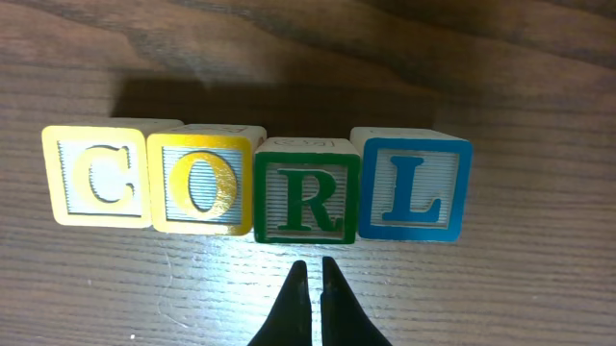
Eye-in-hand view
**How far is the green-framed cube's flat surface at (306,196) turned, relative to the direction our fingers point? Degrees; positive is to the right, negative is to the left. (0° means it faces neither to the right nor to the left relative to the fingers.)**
-1

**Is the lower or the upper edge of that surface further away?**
the lower edge

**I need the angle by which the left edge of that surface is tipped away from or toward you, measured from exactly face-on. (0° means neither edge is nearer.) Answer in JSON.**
{"direction": "away", "degrees": 1}

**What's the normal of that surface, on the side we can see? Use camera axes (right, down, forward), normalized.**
(-0.02, 0.23, -0.97)

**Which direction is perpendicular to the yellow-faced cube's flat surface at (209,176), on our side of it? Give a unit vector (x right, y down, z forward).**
(-0.01, 0.22, -0.98)

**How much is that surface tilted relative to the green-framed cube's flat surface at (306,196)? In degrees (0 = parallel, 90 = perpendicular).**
1 degree

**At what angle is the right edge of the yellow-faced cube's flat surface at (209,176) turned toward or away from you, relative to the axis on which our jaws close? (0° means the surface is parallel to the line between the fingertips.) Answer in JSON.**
{"direction": "toward", "degrees": 1}

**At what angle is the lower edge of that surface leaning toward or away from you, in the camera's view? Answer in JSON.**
{"direction": "away", "degrees": 14}

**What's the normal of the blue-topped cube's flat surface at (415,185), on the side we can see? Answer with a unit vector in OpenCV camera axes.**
(0.01, 0.23, -0.97)

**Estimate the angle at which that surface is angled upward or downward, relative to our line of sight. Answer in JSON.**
{"direction": "down", "degrees": 16}

